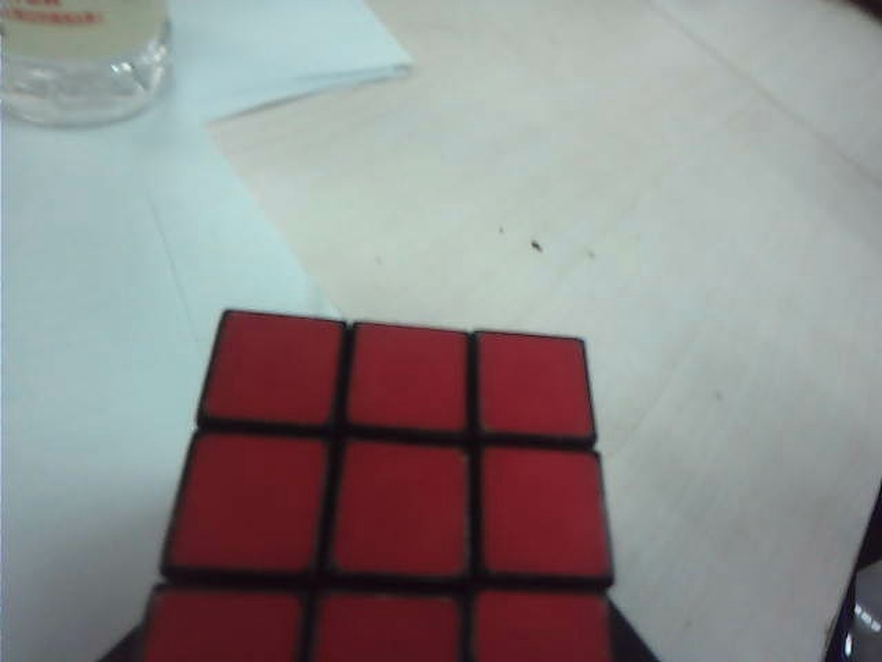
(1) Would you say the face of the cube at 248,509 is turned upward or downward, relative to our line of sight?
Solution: Upward
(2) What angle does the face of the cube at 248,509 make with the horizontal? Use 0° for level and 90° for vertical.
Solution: 11 deg
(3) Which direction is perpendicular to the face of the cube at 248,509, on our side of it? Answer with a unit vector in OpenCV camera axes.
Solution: x=0.13, y=-0.49, z=-0.86
